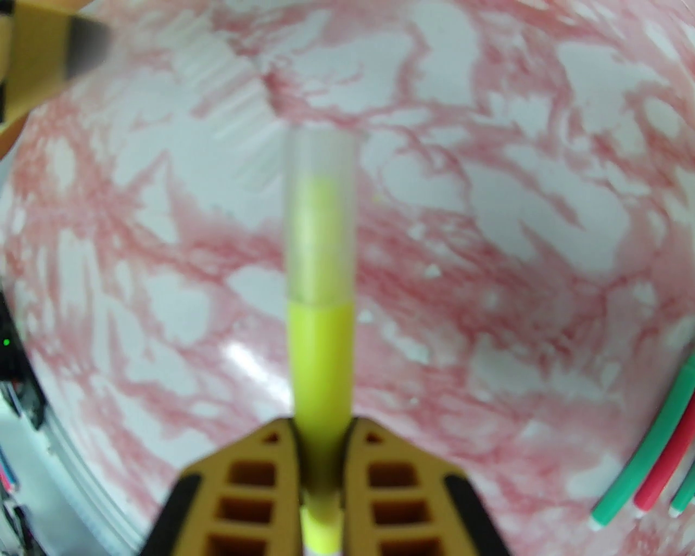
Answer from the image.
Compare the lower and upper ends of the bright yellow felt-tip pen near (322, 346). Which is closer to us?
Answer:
upper
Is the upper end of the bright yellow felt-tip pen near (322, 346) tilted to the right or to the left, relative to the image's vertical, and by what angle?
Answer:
0°
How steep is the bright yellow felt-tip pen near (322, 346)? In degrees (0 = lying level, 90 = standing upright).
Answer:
13°
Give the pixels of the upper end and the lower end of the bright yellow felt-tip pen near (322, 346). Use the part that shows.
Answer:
(323, 128) and (321, 554)
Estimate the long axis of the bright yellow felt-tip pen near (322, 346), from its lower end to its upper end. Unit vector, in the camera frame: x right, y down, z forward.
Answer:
(0.02, -0.98, -0.21)
